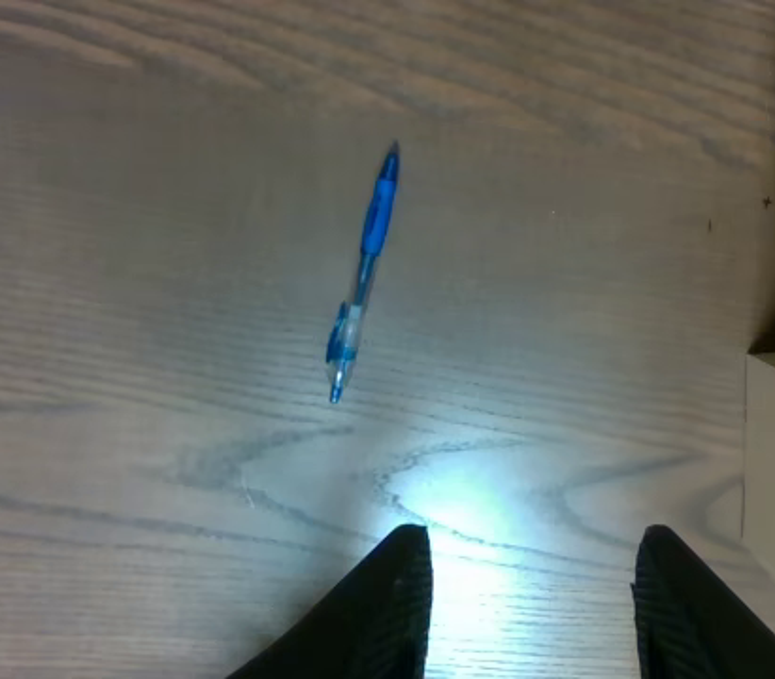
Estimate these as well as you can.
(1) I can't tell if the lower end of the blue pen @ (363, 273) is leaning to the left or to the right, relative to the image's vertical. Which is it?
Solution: Left
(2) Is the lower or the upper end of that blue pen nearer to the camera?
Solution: Upper
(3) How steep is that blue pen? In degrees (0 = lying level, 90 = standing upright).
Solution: 3 degrees
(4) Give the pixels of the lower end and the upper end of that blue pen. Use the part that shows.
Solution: (329, 402) and (399, 143)
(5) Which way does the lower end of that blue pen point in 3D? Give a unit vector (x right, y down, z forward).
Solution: x=-0.26, y=0.92, z=0.28
